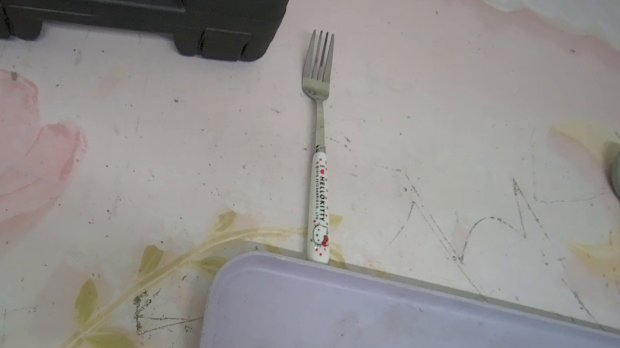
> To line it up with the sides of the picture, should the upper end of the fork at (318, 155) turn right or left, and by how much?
Turn it right by 1 degree
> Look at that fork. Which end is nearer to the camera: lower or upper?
The lower end
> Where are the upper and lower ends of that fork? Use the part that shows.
(316, 31) and (320, 263)
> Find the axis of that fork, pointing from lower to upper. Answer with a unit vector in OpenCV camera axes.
x=-0.03, y=-0.82, z=0.57
